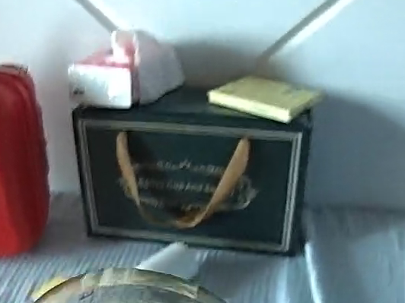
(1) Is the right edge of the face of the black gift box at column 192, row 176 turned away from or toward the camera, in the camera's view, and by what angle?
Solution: 12 deg toward
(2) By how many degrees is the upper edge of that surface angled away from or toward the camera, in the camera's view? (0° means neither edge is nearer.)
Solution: 28 deg toward
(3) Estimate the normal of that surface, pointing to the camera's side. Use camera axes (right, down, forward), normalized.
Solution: [-0.18, 0.41, -0.89]
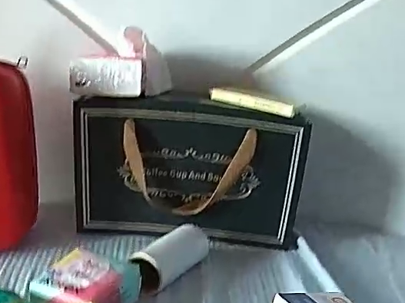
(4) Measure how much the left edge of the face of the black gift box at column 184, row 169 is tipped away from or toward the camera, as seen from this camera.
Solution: 0 deg
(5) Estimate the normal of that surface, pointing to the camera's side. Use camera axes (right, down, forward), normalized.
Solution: [0.04, 0.26, -0.97]
